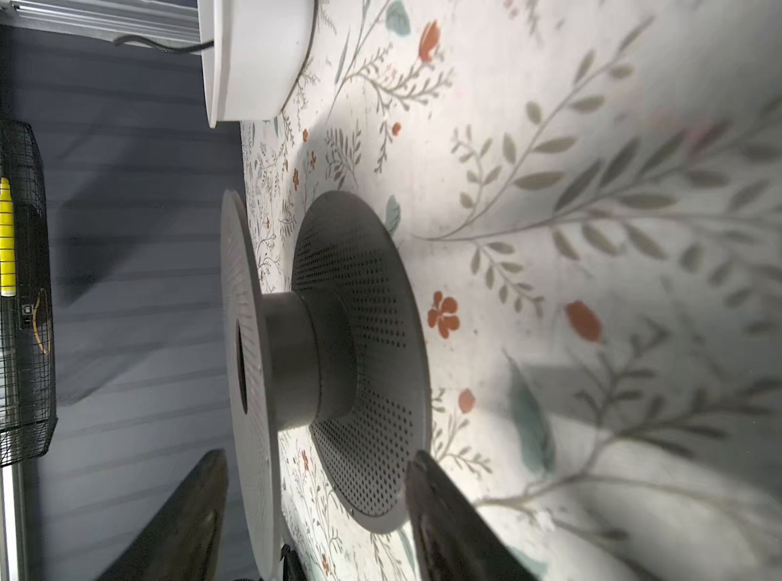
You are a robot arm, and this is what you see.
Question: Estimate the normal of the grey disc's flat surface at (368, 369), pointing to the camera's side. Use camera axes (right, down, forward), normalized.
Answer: x=-0.84, y=0.09, z=-0.53

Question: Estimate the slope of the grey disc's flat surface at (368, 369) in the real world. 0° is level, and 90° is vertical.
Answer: 0°

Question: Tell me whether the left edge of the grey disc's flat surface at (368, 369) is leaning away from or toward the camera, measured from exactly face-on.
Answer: away

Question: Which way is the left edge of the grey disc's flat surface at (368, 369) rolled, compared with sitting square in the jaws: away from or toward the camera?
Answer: away

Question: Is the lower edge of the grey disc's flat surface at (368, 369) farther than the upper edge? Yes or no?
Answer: yes

